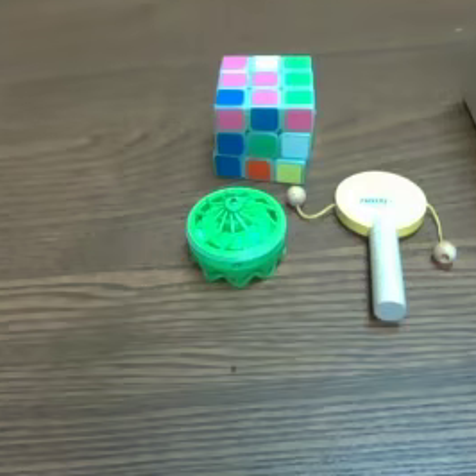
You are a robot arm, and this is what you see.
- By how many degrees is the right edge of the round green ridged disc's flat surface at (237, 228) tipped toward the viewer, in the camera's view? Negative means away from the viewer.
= 5
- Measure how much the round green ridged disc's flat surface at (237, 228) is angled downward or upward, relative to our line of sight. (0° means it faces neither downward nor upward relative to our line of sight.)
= 39 degrees up.
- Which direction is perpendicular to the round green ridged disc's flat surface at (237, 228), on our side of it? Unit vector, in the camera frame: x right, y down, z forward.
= (-0.07, -0.62, -0.78)
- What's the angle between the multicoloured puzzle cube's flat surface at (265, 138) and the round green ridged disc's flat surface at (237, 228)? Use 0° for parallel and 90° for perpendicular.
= 86 degrees.
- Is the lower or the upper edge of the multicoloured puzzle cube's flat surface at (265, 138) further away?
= Lower.
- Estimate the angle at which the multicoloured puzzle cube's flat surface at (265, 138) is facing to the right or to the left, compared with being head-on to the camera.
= 6 degrees left.
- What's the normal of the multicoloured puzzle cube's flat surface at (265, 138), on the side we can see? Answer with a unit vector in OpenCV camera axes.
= (-0.12, 0.74, -0.66)
